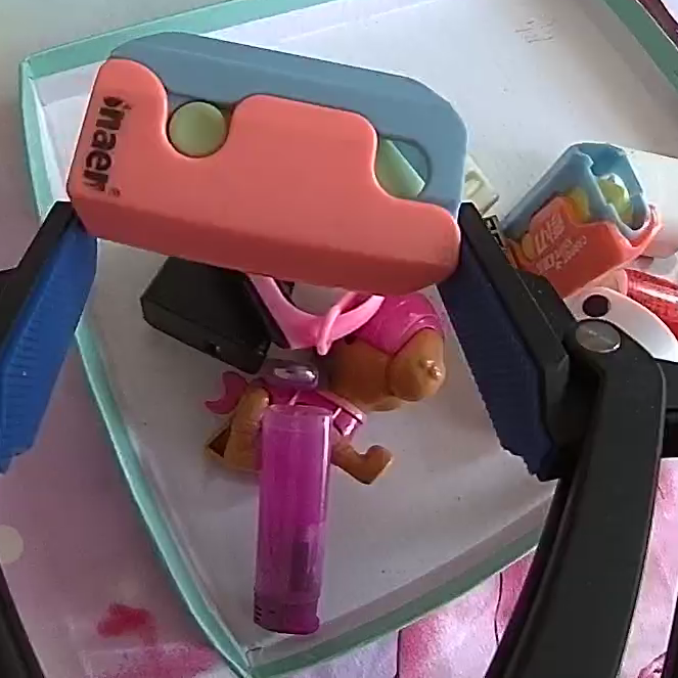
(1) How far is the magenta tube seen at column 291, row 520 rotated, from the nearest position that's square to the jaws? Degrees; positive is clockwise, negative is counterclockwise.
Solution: 4
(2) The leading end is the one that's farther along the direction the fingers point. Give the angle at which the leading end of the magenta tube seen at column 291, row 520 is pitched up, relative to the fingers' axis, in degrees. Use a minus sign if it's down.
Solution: 58
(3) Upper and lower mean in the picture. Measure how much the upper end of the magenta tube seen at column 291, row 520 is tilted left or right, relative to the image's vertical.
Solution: right by 5°
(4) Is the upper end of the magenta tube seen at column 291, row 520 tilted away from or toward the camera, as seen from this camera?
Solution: toward the camera
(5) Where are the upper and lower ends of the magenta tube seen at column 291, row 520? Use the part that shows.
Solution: column 300, row 405 and column 281, row 633
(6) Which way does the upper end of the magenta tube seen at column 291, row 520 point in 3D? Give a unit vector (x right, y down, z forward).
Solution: (0.05, -0.99, -0.15)
